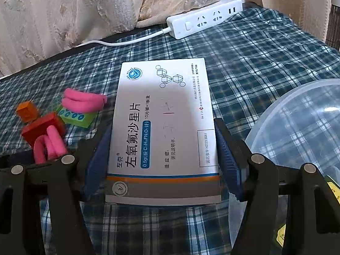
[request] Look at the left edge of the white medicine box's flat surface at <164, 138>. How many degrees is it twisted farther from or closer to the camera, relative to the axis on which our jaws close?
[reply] Farther by 5°
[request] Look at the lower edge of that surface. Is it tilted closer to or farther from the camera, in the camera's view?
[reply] Closer
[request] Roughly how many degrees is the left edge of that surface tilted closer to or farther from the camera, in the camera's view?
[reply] Farther by 6°
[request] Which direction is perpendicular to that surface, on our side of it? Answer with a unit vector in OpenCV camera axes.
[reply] [-0.07, -0.37, -0.93]
